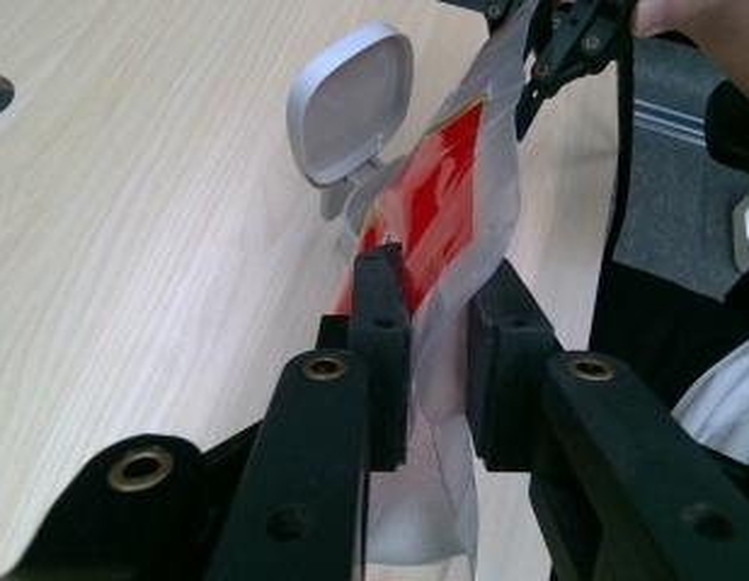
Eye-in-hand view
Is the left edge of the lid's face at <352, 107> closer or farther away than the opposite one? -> Closer.
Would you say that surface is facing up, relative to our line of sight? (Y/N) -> N
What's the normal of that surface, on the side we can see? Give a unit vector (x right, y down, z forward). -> (0.66, 0.68, -0.33)
